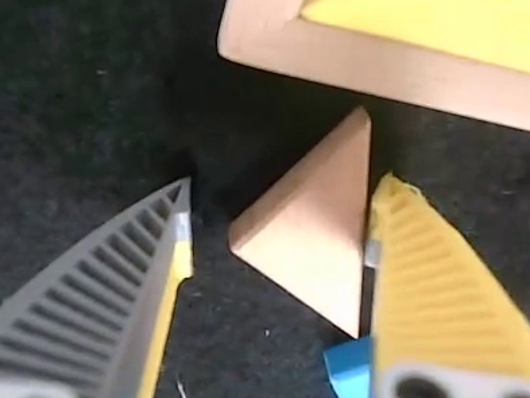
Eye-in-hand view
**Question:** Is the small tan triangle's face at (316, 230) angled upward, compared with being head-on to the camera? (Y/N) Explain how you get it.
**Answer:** Normal (right, down, forward): (0.13, 0.57, -0.81)
Result: N

